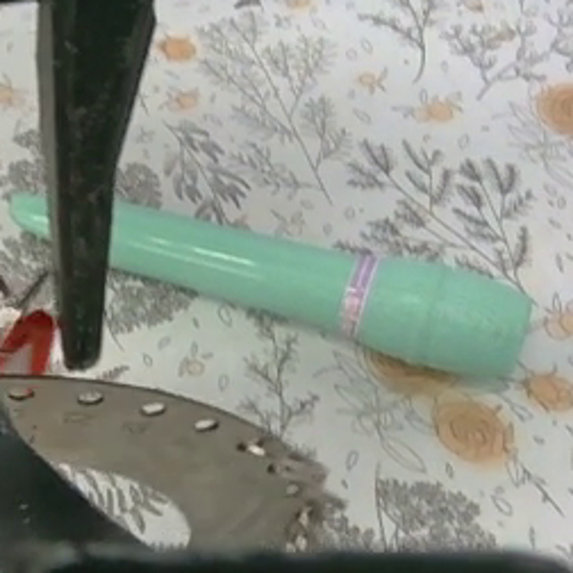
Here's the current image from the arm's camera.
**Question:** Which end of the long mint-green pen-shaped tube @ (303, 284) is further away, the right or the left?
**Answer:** The left end.

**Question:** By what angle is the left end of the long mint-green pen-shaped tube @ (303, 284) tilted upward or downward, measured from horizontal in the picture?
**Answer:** Upward by 15°.

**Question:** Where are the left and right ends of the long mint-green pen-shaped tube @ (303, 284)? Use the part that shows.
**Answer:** (108, 233) and (525, 341)

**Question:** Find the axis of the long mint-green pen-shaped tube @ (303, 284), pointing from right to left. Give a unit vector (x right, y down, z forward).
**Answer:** [-0.94, -0.26, 0.22]

